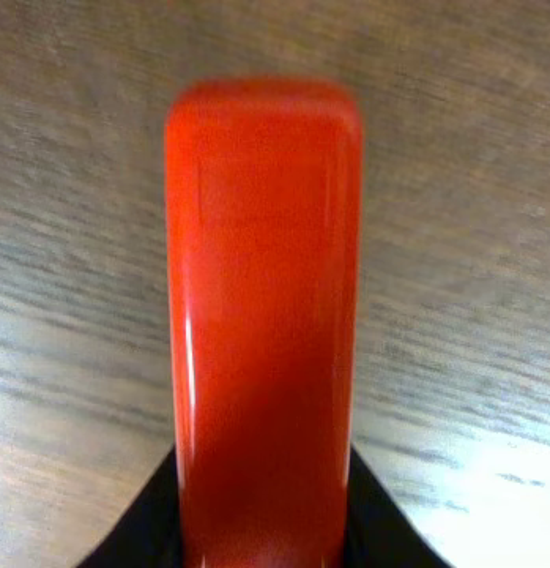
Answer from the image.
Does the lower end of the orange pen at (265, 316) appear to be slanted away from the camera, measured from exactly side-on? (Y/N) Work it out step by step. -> Ends: lower (266, 567); upper (265, 78)
Axis, upper to lower (right, down, forward): [0.00, 0.98, 0.20]
Result: Y
